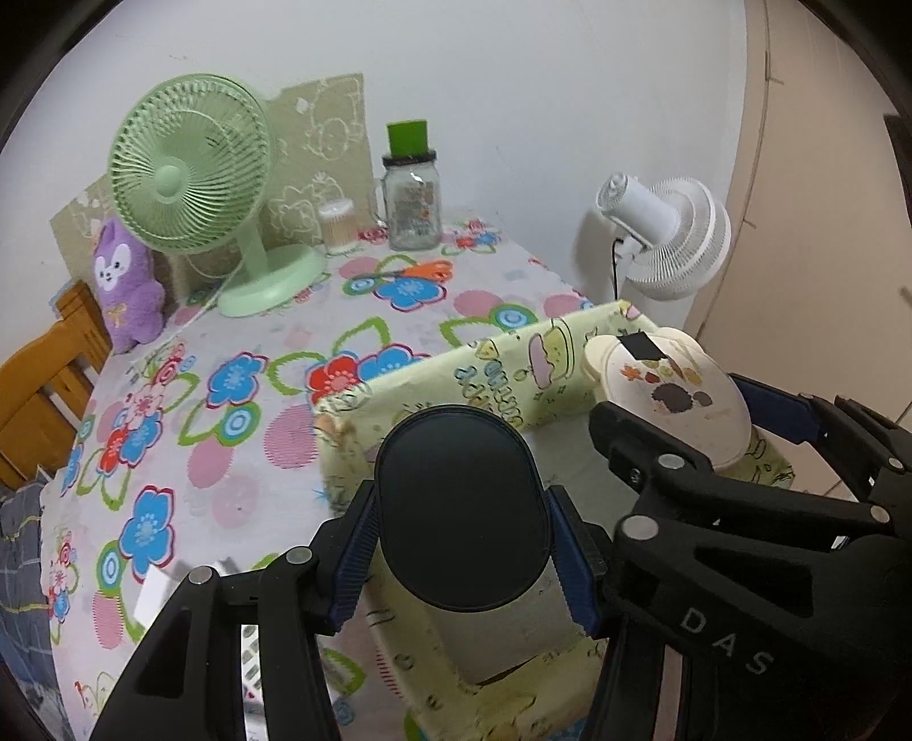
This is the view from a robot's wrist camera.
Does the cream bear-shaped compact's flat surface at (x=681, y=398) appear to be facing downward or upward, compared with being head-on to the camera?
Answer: Up.
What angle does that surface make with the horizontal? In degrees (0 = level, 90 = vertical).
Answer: 2°.
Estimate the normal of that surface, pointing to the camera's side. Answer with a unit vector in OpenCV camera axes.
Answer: x=-0.01, y=-0.70, z=-0.71
